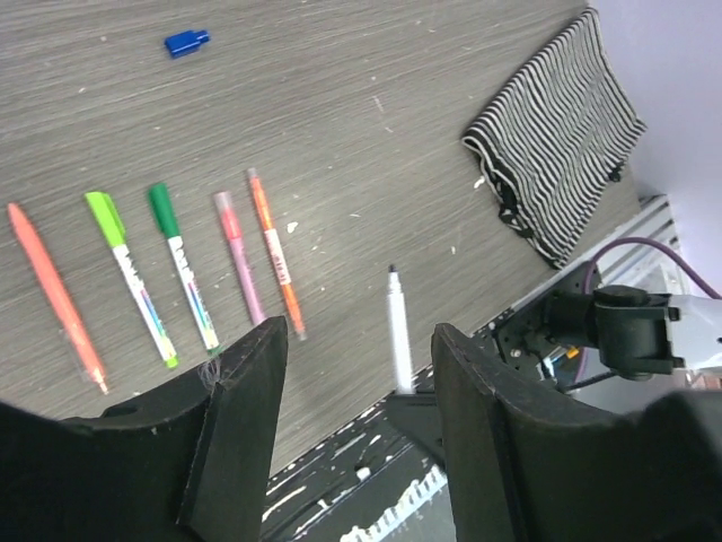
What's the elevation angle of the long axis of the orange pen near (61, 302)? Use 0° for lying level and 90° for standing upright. 0 deg
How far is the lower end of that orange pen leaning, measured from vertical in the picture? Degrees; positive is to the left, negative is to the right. -27
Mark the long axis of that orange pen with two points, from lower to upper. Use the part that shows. (108, 392) and (10, 203)
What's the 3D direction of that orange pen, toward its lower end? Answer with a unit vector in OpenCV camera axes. (0.34, 0.92, 0.19)
